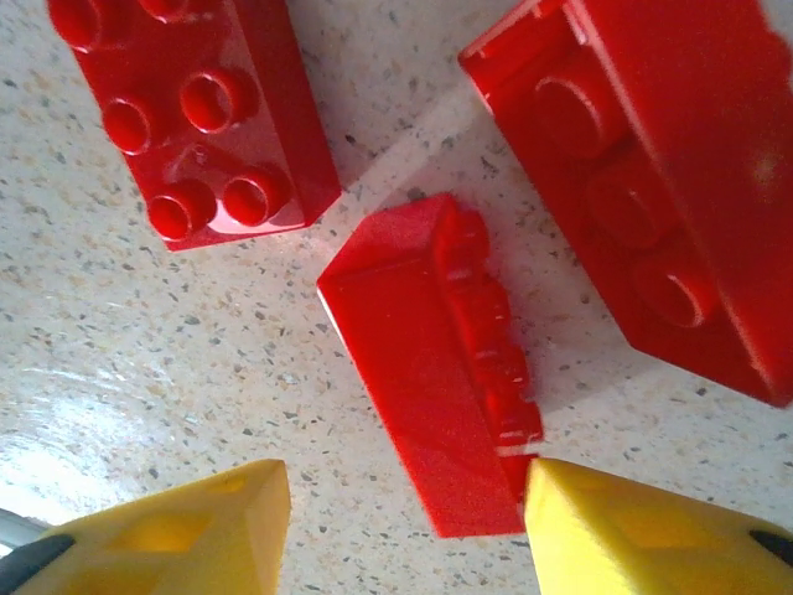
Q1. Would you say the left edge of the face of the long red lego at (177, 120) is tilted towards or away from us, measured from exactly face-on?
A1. Away from us

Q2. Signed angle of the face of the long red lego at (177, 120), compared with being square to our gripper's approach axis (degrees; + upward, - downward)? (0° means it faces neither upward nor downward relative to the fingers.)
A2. -4

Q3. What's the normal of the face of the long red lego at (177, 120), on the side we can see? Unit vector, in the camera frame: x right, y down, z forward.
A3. [-0.14, 0.49, -0.86]

